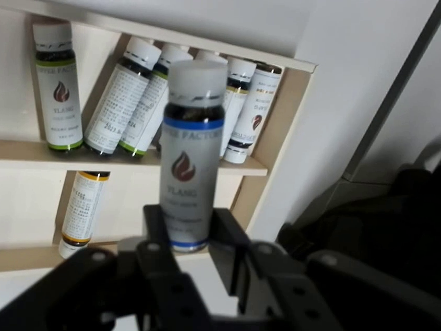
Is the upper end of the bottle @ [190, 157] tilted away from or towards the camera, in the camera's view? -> Towards the camera.
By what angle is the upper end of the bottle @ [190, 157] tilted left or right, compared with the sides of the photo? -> 5 degrees right.
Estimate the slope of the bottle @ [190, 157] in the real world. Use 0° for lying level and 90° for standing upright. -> 8 degrees.
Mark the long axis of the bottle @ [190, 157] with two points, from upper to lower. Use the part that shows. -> [200, 58] and [182, 252]
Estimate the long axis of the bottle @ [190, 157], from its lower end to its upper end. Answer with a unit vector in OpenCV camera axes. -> (0.11, -0.95, -0.30)
